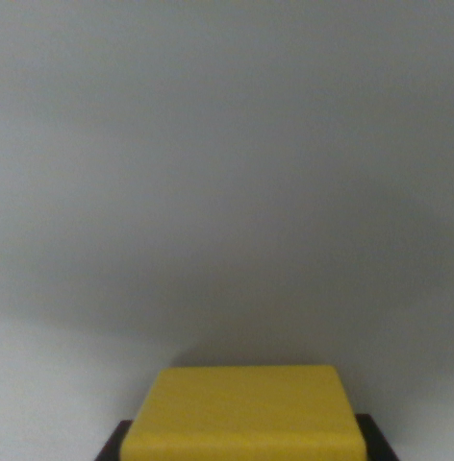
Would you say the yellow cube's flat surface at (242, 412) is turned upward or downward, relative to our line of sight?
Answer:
Up.
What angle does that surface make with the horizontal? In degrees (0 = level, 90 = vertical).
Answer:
86 deg.
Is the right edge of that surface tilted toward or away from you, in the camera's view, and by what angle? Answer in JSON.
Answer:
{"direction": "toward", "degrees": 1}
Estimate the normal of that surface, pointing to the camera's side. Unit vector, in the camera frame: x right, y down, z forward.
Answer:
[-0.01, -0.99, -0.15]
